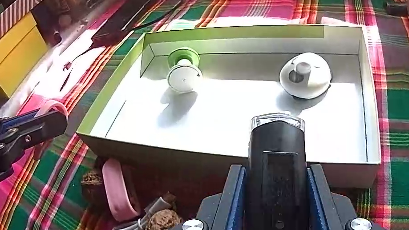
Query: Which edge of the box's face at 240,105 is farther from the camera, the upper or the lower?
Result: The upper edge.
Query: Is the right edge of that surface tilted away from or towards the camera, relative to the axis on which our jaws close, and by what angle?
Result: 7 degrees towards the camera.
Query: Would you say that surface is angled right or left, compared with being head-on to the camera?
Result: Left.
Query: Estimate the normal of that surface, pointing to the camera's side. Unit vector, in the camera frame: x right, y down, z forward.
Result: (-0.30, -0.62, -0.72)
